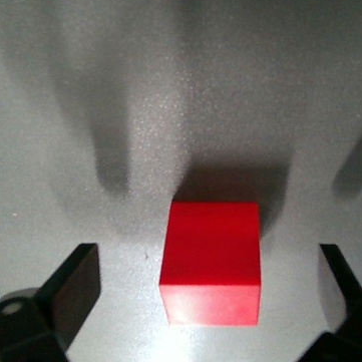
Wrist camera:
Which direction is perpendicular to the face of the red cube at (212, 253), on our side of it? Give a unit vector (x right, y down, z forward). [-0.09, -0.67, -0.74]
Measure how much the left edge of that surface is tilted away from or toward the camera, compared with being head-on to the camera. Away by 2°.
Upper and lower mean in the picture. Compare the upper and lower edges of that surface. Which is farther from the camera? Upper.
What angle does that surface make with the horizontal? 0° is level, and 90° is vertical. 88°.
